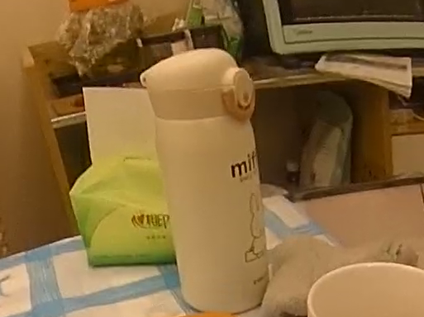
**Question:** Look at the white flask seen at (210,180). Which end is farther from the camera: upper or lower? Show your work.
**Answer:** Ends: upper (194,49); lower (221,313)
Axis, lower to upper (right, down, forward): (-0.08, -0.95, -0.30)
Result: the lower end

